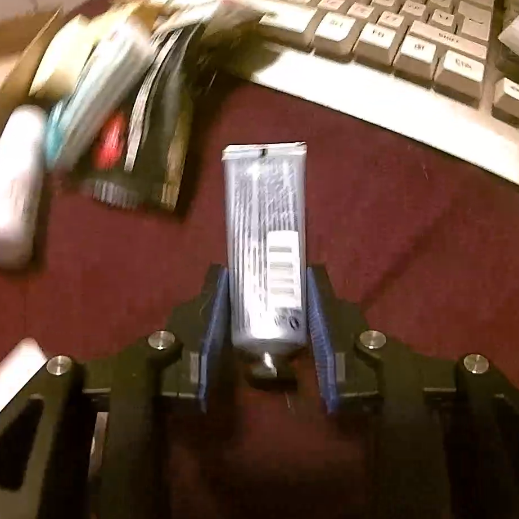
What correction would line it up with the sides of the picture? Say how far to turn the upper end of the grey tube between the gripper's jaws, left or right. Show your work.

Ends: upper 268,143; lower 267,378
Result: 0°

